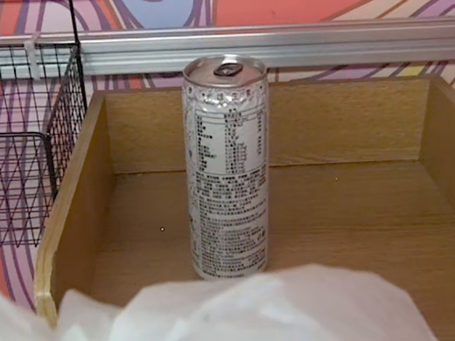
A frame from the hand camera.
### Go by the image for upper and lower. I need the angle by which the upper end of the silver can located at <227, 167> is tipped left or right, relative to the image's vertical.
left by 2 deg

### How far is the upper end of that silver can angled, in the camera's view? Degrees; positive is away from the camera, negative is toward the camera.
-27

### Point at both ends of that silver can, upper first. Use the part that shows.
<222, 55> and <231, 278>

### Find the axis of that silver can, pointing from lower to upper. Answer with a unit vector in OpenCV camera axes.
x=-0.04, y=-0.90, z=-0.44

